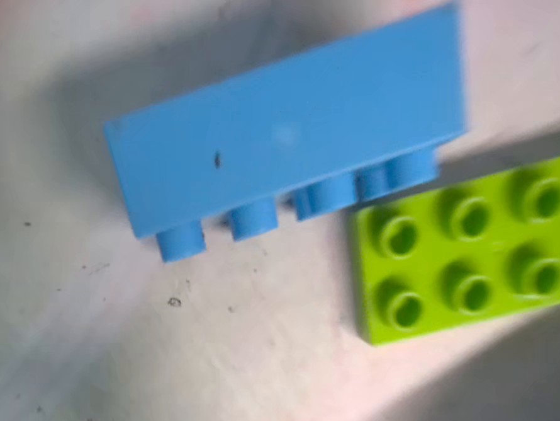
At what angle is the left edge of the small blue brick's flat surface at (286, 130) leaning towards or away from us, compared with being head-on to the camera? Towards by 9°.
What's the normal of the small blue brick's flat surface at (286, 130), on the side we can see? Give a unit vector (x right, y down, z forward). (0.14, -0.07, -0.99)
